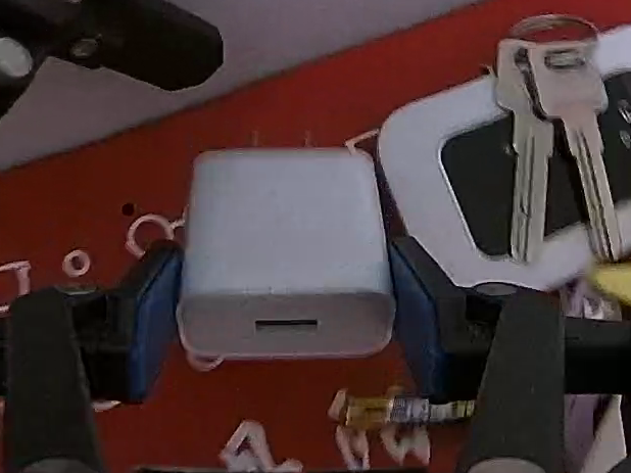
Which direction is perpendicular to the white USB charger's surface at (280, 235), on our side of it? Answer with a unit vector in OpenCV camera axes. [0.01, -0.59, -0.81]
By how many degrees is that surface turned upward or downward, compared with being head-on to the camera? 36 degrees up
